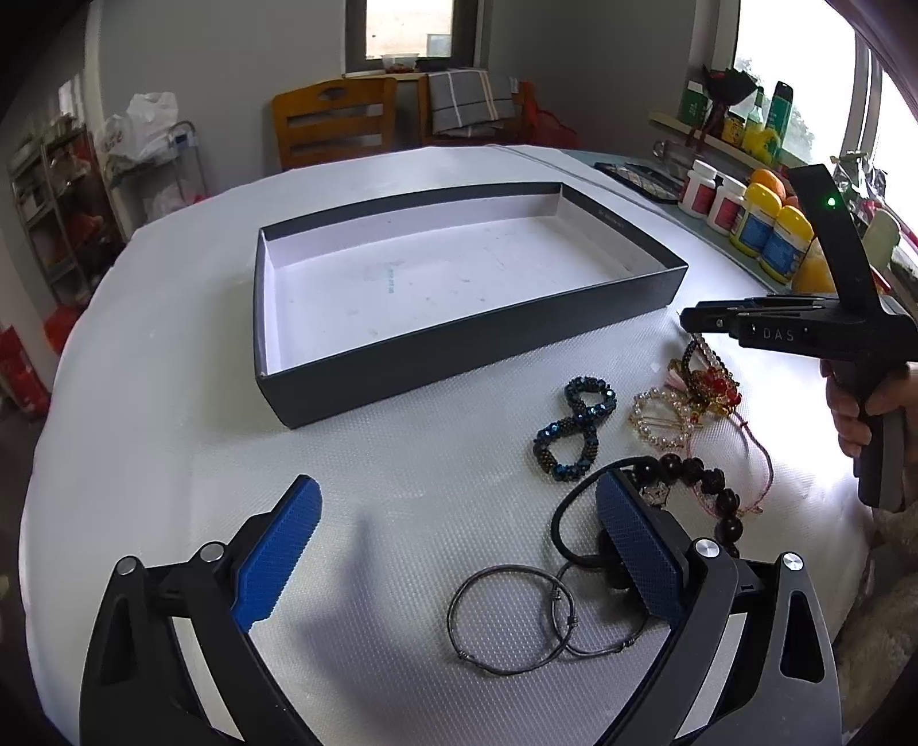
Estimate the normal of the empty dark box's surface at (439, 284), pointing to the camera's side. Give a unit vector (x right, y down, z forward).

[0.05, -0.65, -0.76]

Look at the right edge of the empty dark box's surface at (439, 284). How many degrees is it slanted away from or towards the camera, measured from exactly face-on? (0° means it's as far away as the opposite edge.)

Away from the camera by 1 degree

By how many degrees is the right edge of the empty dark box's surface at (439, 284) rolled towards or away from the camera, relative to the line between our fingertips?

Away from the camera by 2 degrees

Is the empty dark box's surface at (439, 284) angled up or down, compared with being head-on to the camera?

Up

